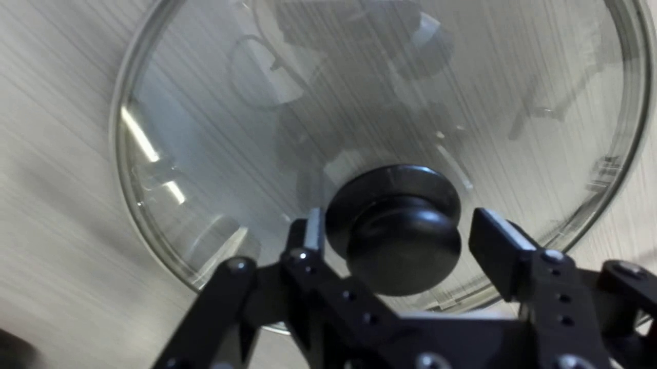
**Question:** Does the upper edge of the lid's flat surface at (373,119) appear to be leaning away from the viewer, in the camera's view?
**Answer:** Nope.

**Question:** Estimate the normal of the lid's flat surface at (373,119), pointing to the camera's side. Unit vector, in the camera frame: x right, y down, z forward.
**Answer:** x=0.06, y=0.57, z=-0.82

